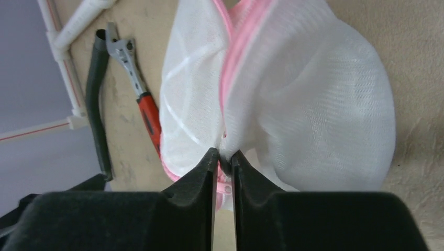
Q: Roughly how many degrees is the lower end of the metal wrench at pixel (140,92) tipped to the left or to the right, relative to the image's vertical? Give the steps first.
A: Ends: lower (165,152); upper (111,22)
Result: To the right by 23°.
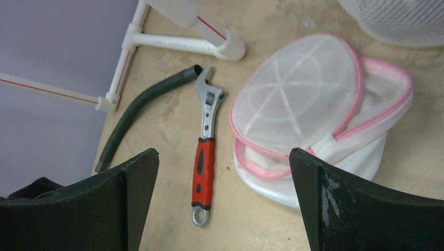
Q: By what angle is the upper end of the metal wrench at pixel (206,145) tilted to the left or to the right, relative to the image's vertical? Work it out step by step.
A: Ends: upper (211,67); lower (201,226)
Result: To the right by 4°.
